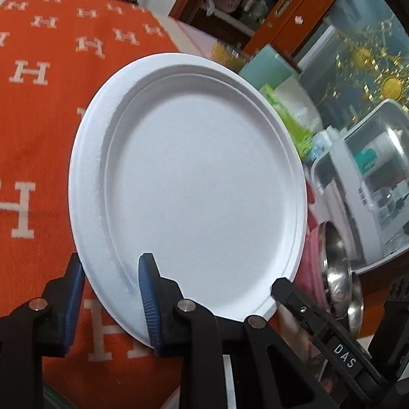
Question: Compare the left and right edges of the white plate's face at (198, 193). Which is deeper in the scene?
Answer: the right edge

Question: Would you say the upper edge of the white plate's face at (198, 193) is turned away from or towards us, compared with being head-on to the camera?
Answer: away from us

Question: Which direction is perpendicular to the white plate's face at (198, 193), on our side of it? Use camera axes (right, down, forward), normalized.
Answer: (0.61, -0.20, -0.77)

